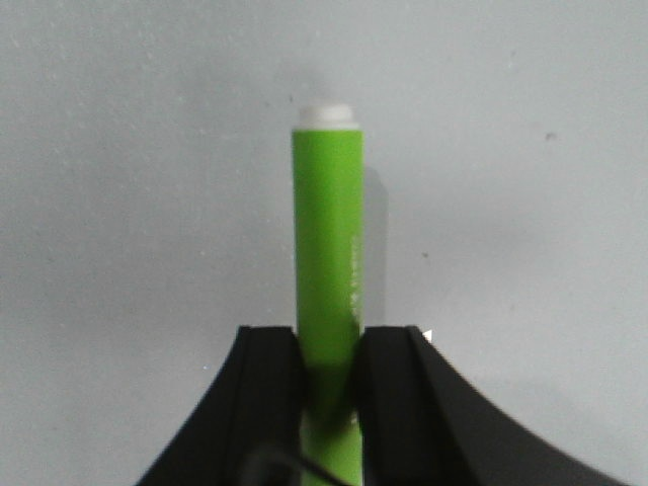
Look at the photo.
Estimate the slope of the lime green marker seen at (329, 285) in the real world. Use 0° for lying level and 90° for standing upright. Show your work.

Ends: lower (331, 484); upper (327, 104)
Axis, upper to lower (right, down, forward): (0.01, 0.96, 0.28)
Up: (0.06, 0.18, -0.98)
Result: 6°.

